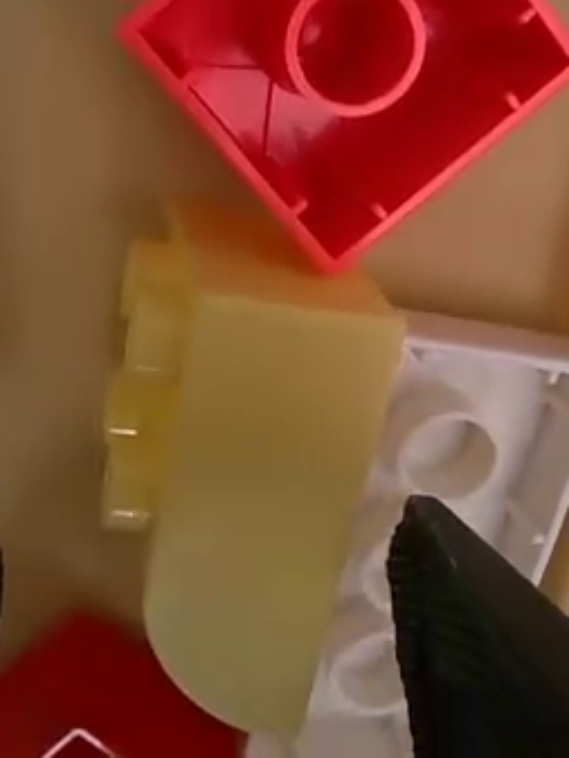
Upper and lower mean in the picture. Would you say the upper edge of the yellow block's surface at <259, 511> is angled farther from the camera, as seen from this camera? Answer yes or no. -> No
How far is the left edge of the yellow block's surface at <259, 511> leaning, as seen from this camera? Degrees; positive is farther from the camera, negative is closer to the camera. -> -8
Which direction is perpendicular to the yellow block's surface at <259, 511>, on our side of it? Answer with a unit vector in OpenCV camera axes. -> (0.14, 0.44, -0.89)
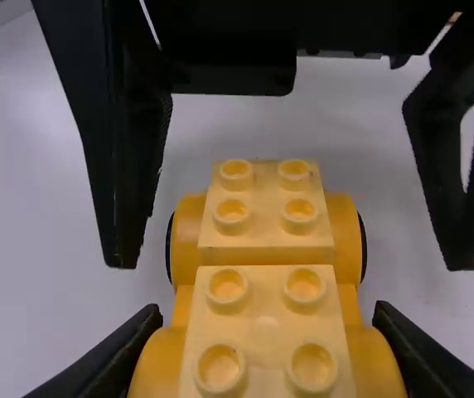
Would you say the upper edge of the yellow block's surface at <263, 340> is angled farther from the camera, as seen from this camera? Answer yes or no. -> Yes
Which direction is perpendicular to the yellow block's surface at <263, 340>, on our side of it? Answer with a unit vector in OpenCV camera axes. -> (-0.07, -0.71, -0.70)
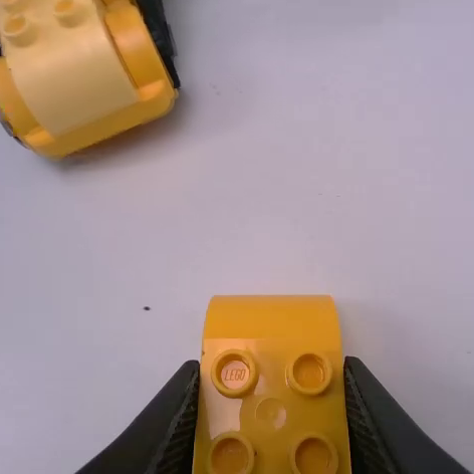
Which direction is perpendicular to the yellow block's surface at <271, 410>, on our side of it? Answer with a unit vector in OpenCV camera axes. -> (-0.10, -0.43, -0.90)
